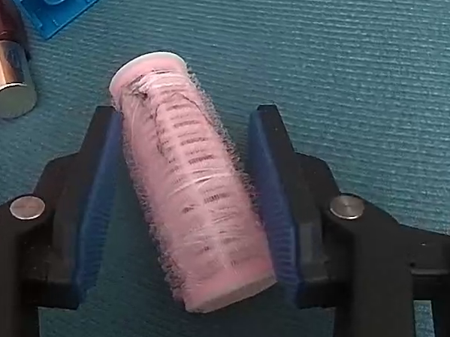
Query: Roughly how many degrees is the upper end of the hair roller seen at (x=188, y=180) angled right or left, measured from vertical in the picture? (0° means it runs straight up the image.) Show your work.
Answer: Ends: upper (x=148, y=53); lower (x=231, y=305)
Result: left by 18°
